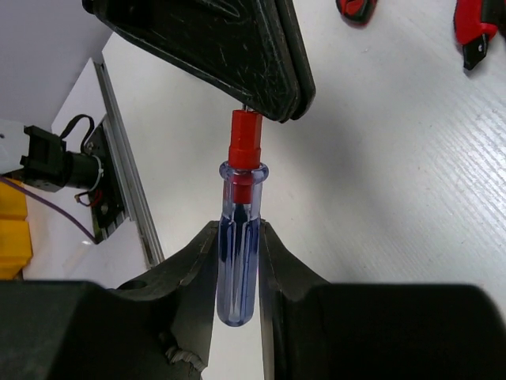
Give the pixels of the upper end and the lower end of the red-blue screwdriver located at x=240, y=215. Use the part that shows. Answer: x=247, y=109 and x=233, y=326
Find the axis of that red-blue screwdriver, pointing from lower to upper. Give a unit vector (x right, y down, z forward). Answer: [0.07, -0.94, -0.34]
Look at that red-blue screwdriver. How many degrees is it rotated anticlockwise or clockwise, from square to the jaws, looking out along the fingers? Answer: 4° clockwise
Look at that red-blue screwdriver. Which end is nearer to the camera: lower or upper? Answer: the upper end
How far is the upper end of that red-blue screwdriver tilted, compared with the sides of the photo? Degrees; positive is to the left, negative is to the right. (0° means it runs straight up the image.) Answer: -4
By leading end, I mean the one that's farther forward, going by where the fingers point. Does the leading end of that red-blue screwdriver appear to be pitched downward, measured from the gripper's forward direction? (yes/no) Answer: no
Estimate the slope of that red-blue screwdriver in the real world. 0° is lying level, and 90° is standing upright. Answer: 21°
